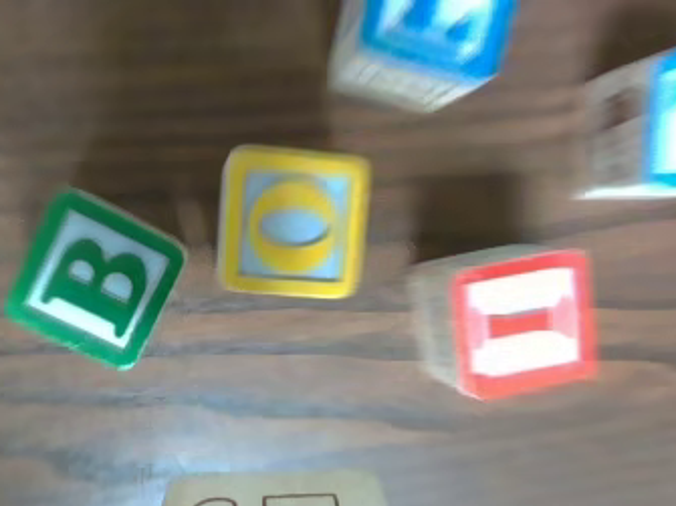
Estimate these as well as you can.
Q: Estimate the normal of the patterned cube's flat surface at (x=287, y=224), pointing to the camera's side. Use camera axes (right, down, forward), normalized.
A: (0.19, 0.06, -0.98)
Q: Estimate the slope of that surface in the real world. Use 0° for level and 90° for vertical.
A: 2°
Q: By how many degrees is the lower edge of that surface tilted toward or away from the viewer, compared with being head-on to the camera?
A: 1° away
